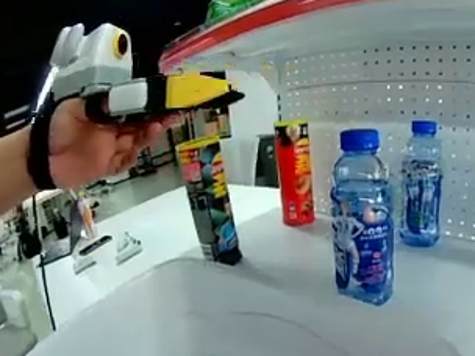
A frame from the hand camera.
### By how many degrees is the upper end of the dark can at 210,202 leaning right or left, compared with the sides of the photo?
left by 13°

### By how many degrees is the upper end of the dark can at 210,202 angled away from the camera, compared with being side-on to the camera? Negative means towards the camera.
-15

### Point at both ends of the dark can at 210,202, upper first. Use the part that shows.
197,138 and 226,265

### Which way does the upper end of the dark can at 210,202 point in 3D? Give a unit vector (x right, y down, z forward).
x=-0.19, y=-0.96, z=-0.20

